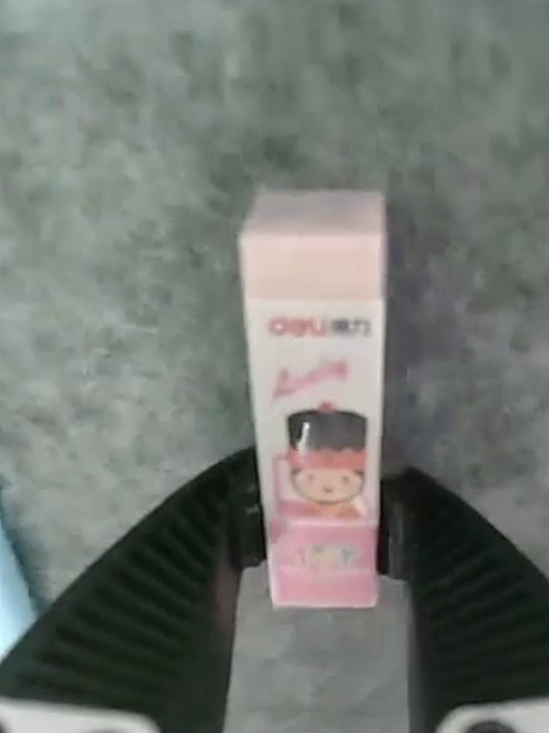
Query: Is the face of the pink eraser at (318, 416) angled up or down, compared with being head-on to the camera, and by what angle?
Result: 40 degrees down
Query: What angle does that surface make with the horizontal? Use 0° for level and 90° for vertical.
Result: 3 degrees
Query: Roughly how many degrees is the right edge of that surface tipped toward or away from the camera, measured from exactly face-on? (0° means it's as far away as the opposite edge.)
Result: 6 degrees toward
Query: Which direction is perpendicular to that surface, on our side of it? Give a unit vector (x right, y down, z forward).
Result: [-0.13, 0.58, -0.80]
